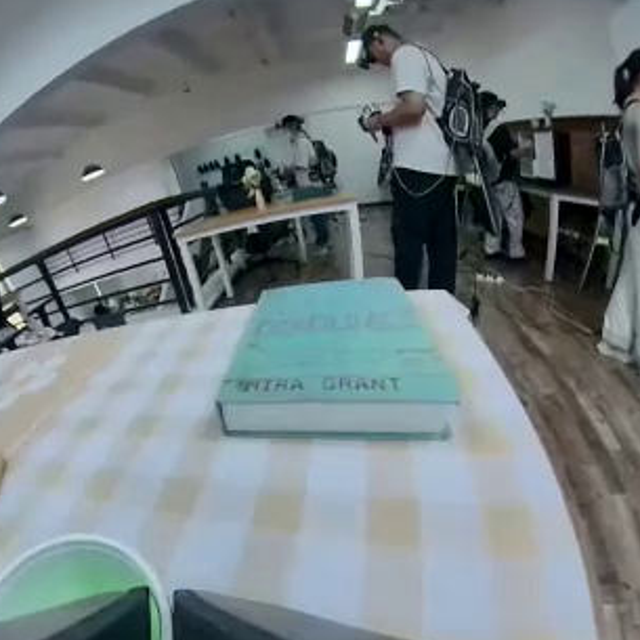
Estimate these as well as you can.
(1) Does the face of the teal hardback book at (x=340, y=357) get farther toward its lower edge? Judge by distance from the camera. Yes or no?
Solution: No.
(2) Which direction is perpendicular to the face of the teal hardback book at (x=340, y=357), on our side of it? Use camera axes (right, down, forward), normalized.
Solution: (-0.06, -0.91, -0.41)
